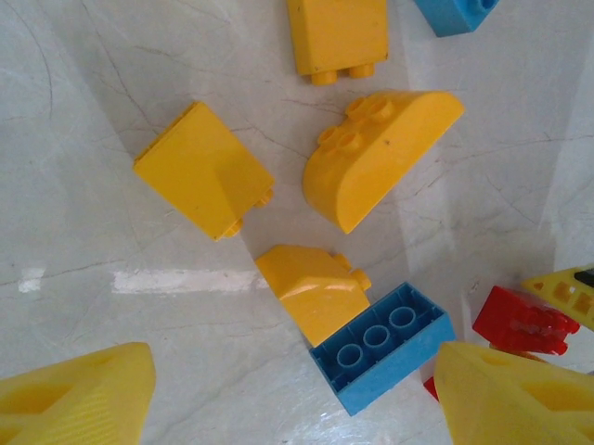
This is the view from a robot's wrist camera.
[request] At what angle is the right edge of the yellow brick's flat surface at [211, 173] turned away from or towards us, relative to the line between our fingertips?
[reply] 20 degrees away
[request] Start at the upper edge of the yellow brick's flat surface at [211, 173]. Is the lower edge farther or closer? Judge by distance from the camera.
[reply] Farther
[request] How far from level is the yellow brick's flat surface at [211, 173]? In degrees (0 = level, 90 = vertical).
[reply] 0 degrees
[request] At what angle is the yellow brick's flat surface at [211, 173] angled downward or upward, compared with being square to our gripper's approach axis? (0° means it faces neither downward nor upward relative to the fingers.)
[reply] 6 degrees up
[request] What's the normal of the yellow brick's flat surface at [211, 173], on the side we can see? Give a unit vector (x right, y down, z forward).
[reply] (0.36, 0.32, -0.88)
